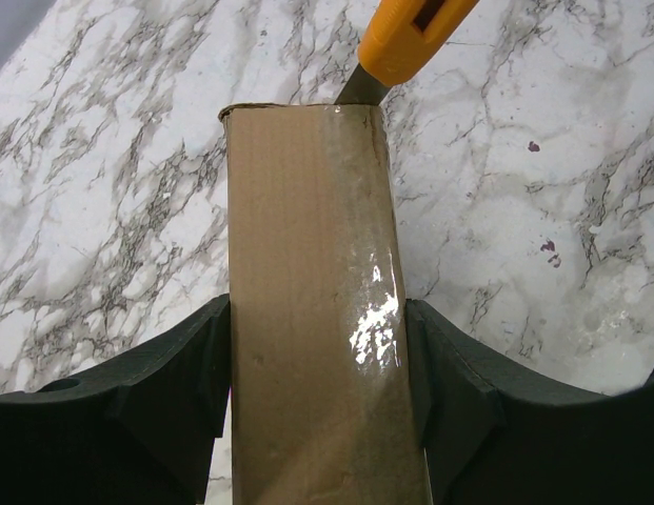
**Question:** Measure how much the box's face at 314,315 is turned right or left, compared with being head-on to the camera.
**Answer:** 0 degrees

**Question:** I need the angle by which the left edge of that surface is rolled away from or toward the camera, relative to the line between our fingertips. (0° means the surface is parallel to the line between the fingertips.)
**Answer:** 3 degrees toward

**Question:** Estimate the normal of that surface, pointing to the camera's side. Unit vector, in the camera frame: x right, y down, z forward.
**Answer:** (0.02, -0.23, -0.97)

